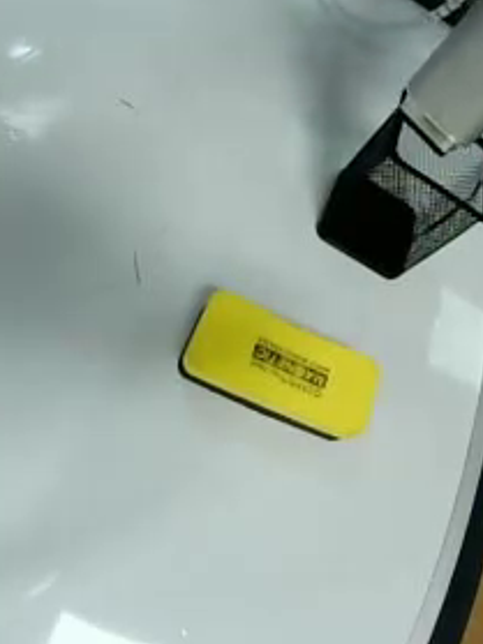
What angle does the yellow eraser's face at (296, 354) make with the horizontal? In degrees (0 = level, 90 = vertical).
5 deg.

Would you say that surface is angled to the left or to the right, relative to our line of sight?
Right.

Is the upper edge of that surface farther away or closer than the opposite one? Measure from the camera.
Farther away.

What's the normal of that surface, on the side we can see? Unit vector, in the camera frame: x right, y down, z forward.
(0.25, -0.31, -0.92)

